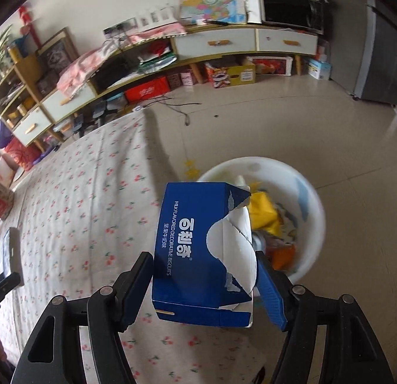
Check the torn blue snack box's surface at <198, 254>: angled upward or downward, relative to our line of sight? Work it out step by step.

Normal (right, down, forward): [-0.15, -0.53, -0.84]
Result: Upward.

